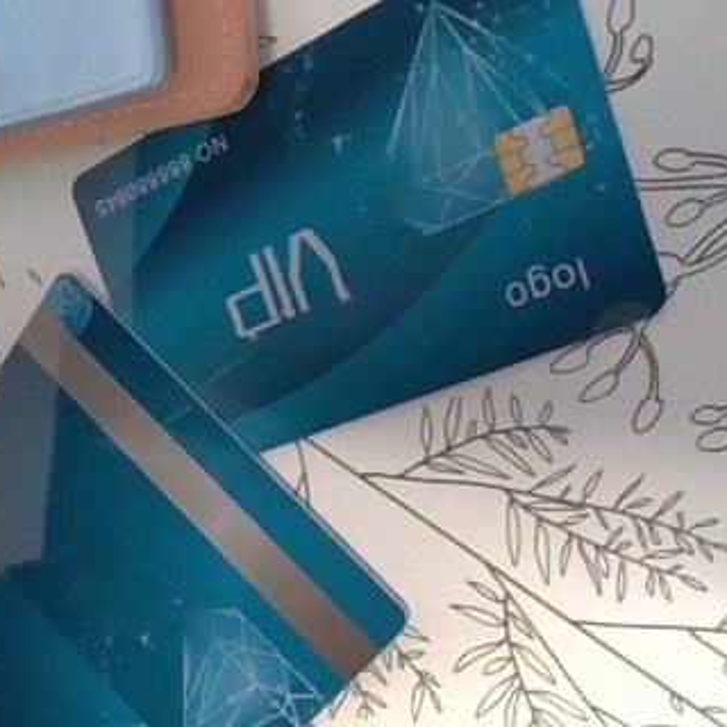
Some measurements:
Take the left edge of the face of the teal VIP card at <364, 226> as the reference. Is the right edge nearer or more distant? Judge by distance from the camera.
Nearer
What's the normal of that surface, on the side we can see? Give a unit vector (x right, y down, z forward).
x=-0.38, y=0.09, z=-0.92
